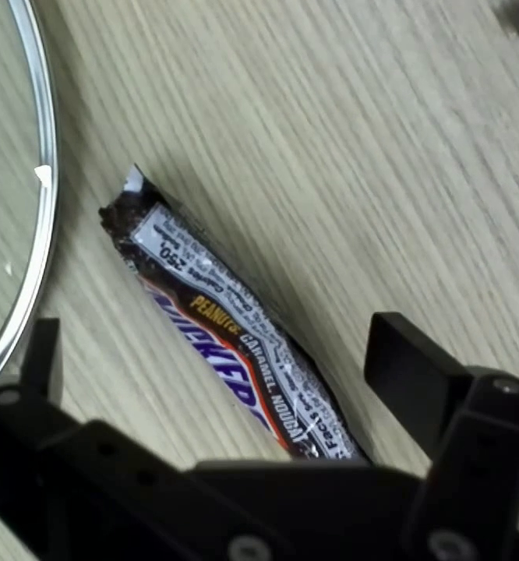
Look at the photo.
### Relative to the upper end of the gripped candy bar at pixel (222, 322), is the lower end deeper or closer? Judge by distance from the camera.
Deeper.

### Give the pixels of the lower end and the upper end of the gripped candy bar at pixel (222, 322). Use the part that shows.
(348, 472) and (109, 189)

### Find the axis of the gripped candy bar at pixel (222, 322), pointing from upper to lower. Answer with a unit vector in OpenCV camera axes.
(0.61, 0.76, 0.21)

